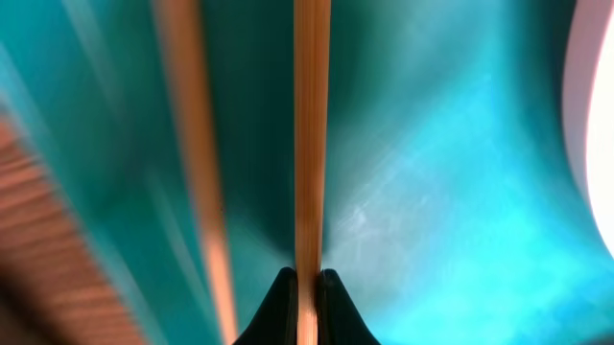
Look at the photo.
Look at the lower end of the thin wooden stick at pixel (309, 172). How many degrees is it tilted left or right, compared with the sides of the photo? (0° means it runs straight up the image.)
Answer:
Left by 1 degree
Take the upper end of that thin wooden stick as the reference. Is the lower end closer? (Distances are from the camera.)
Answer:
No
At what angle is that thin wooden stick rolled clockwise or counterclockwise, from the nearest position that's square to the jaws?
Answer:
Clockwise by 1 degree
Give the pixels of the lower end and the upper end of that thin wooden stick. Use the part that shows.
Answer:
(305, 344) and (314, 0)
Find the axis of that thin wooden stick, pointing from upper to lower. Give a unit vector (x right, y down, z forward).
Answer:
[-0.02, 0.91, 0.41]
